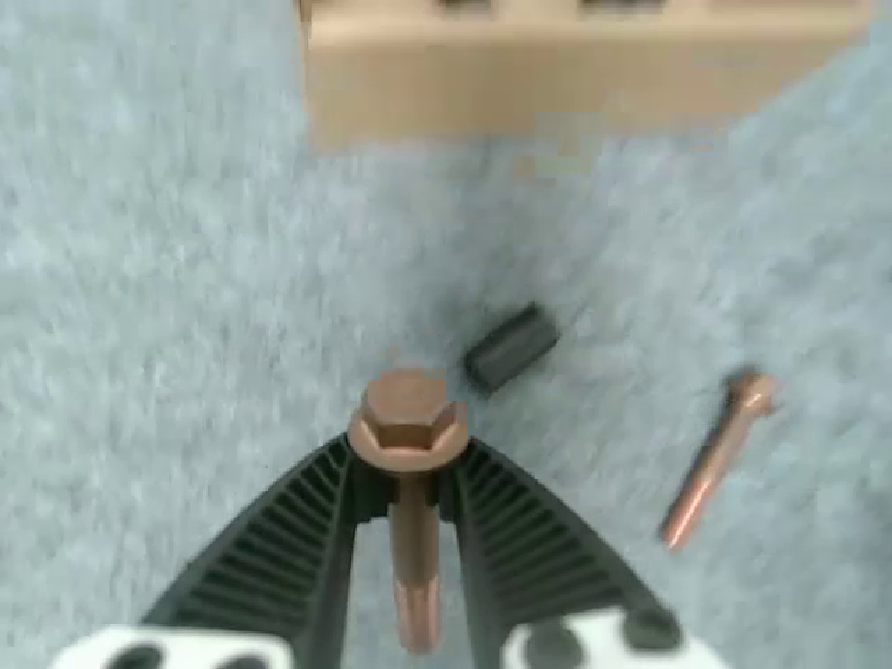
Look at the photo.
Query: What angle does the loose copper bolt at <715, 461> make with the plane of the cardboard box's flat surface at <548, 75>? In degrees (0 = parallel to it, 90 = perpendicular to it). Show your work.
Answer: Ends: lower <666, 546>; upper <765, 374>
Axis, upper to lower (right, down, forward): x=-0.55, y=0.82, z=-0.14
Other normal: x=0.13, y=0.98, z=-0.12
Result: 49°
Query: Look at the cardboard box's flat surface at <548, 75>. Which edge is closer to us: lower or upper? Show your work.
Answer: Normal (right, down, forward): x=0.13, y=0.98, z=-0.12
Result: the upper edge
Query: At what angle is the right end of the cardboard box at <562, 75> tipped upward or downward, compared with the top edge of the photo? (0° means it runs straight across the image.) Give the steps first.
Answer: Ends: right <863, 64>; left <301, 87>
Result: 2° upward
